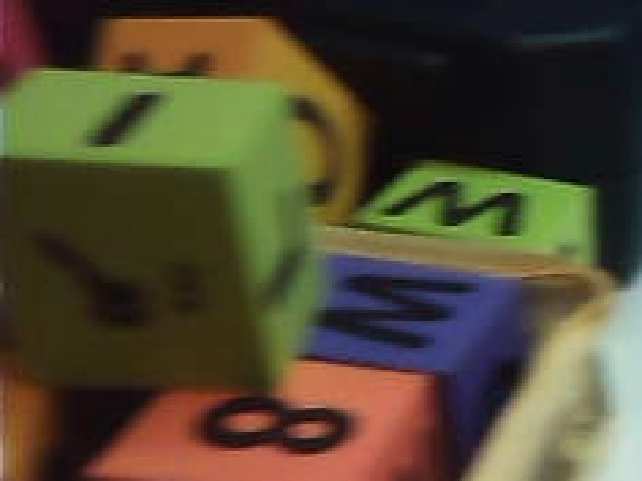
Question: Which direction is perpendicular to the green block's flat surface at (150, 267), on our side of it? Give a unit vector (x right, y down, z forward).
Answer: (-0.24, 0.43, -0.87)

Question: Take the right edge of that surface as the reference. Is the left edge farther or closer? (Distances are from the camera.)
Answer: Farther.

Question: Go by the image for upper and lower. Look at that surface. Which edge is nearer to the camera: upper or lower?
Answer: The upper edge.

